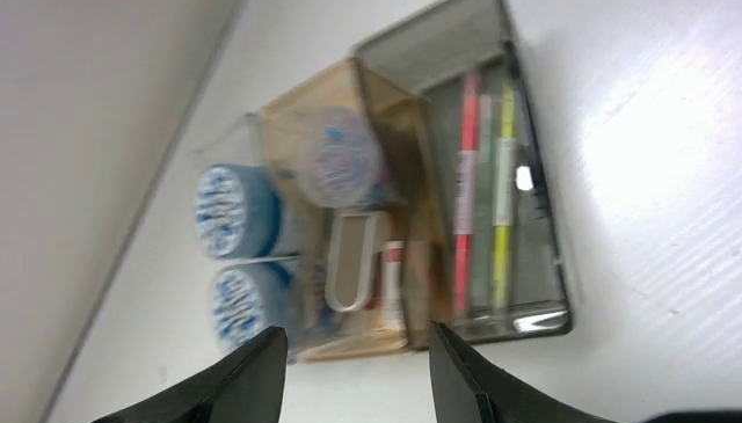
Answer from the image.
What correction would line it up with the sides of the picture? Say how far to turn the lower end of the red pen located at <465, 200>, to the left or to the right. Turn it to the right by 3 deg.
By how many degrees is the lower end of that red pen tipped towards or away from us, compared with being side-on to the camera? Towards us by 6 deg.
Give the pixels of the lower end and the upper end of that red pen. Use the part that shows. <459, 318> and <472, 72>
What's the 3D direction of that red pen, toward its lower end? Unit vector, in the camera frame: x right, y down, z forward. (-0.04, 1.00, -0.07)
